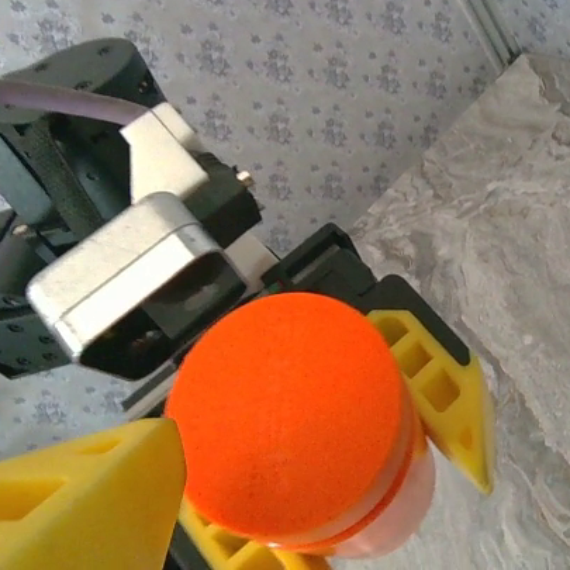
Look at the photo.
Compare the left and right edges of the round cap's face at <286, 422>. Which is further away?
the left edge
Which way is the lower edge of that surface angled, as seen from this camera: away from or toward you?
toward me
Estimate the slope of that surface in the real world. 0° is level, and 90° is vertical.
32 degrees
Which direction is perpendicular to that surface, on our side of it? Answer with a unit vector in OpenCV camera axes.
[-0.23, -0.40, -0.89]
